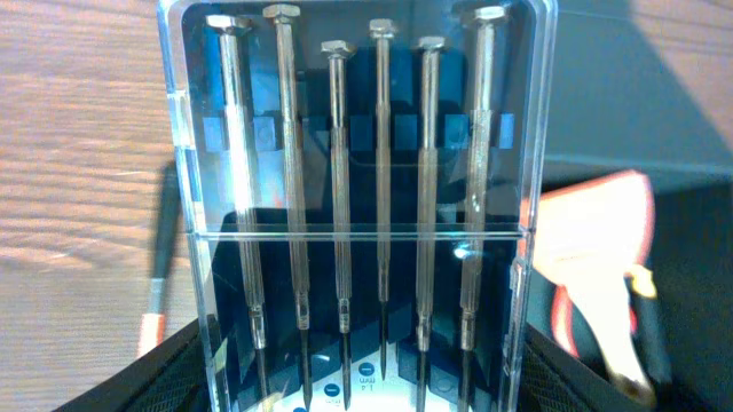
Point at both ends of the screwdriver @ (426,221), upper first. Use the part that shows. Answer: (430,36) and (421,411)
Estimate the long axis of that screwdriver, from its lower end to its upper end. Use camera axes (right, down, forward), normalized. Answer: [-0.01, -0.98, -0.21]
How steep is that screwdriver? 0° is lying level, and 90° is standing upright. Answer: 19 degrees.
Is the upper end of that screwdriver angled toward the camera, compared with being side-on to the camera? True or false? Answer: True.
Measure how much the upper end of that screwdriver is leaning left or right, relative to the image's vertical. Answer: 1 degree right.
